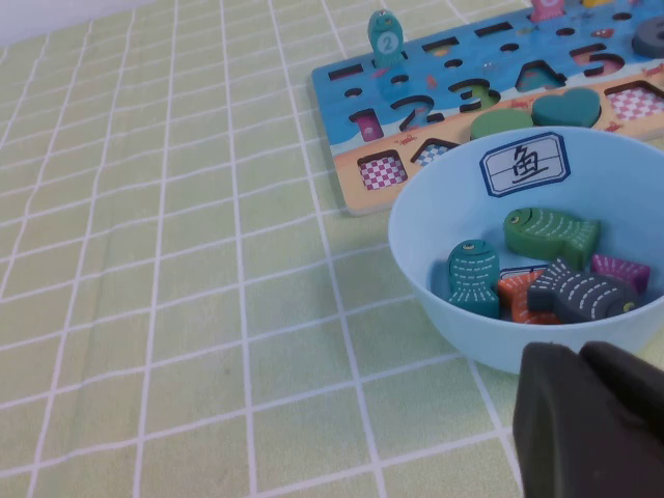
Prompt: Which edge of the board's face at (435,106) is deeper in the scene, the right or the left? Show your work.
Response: Normal (right, down, forward): (-0.18, -0.73, -0.65)
Result: left

